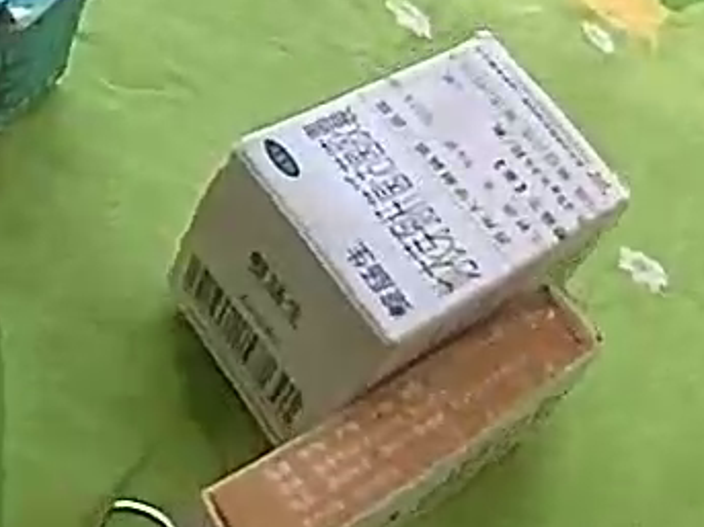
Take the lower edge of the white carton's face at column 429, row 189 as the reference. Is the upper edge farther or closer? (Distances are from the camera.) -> Farther
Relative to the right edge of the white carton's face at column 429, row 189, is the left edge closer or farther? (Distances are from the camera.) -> Closer
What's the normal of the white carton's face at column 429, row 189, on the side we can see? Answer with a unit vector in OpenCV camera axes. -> (0.38, -0.57, -0.72)
